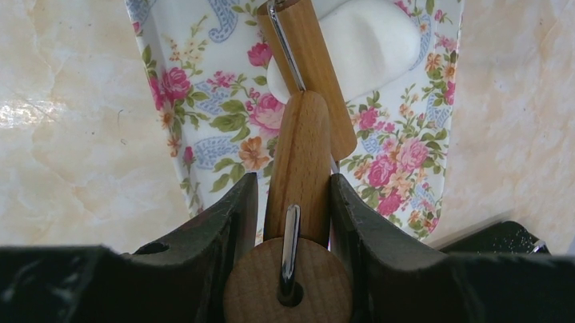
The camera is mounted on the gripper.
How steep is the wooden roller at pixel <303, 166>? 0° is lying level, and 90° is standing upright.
57 degrees
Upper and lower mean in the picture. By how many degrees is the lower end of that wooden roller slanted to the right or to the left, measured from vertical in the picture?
To the left by 7 degrees
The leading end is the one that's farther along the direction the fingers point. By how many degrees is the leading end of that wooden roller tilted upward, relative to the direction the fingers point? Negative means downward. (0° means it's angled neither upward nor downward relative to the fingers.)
-9
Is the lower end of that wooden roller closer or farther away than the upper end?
Closer
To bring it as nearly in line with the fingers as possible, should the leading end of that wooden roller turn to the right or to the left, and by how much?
Turn it to the left by 6 degrees
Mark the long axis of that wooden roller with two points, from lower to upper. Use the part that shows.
<293, 243> and <312, 91>
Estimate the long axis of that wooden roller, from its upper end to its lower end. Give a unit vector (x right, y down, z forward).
[-0.13, 0.70, -0.70]
